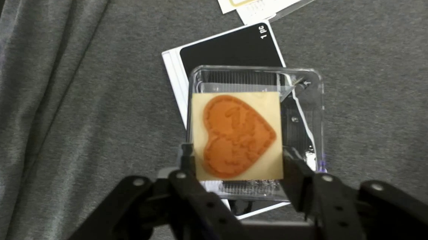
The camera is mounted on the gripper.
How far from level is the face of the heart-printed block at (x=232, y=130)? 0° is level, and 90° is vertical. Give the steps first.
Normal (right, down, forward): [0.12, -0.12, -0.98]
Up: [0.05, -0.16, -0.99]
Result: 5°
